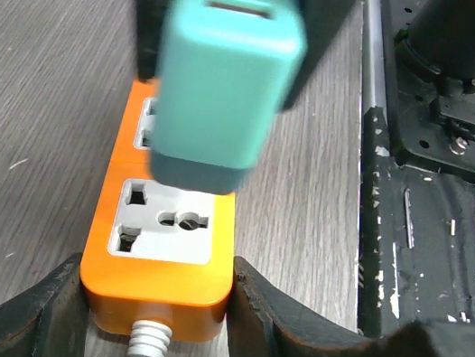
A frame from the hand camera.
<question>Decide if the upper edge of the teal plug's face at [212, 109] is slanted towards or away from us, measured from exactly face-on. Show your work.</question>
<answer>Normal (right, down, forward): [0.01, 0.73, -0.68]
Result: Towards us.</answer>
